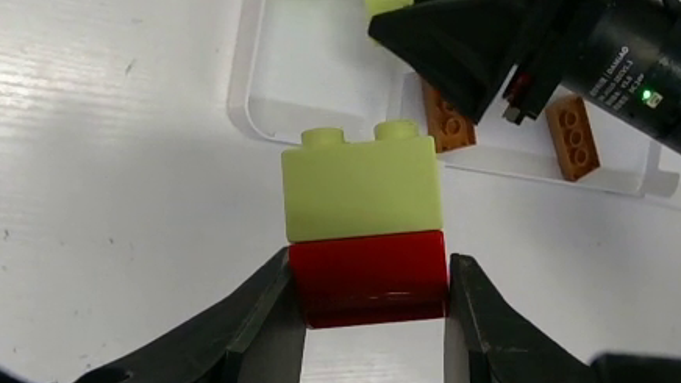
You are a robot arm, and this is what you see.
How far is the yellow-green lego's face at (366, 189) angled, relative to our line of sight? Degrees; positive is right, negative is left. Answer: -6
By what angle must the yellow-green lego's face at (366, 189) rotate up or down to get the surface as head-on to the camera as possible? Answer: turn it 2 deg down
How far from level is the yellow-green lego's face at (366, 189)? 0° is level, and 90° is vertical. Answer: 33 deg
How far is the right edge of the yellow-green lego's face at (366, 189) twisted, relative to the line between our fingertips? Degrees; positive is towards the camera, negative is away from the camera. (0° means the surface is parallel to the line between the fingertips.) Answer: 3
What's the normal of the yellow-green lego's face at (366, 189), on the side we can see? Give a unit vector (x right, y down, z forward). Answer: (-0.15, -0.04, -0.99)
